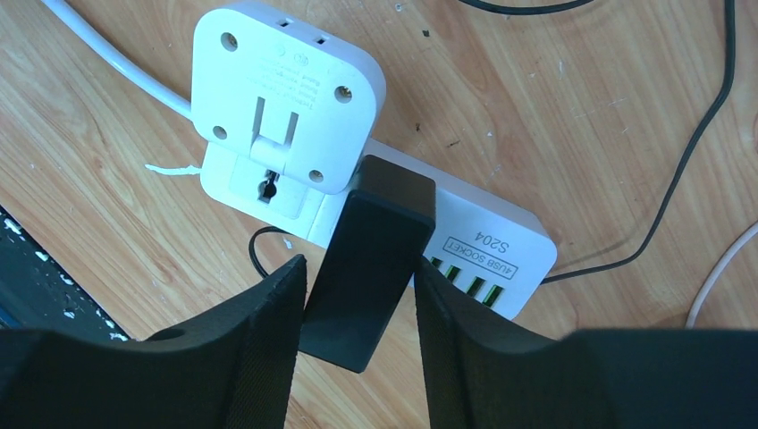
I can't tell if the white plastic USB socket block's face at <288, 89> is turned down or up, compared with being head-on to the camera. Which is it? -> down
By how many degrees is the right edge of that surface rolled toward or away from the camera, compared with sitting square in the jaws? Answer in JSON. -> {"direction": "toward", "degrees": 13}
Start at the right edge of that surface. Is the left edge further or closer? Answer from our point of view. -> further
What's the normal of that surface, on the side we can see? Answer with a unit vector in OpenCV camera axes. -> (-0.23, 0.59, -0.78)
